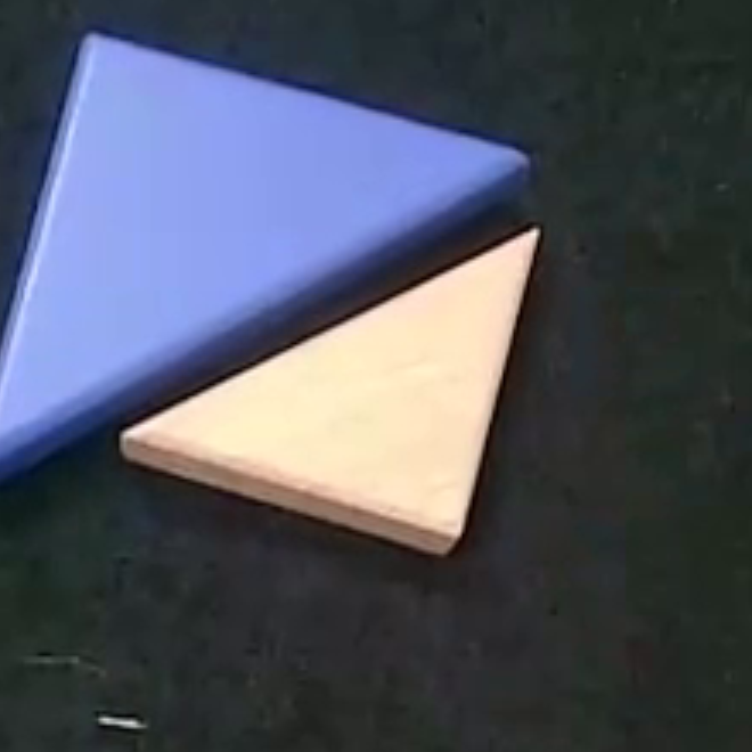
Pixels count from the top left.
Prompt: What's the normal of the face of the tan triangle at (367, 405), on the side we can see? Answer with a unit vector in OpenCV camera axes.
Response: x=0.14, y=-0.39, z=-0.91

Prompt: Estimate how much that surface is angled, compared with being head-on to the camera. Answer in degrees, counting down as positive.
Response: -22

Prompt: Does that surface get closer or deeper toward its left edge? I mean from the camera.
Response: Closer

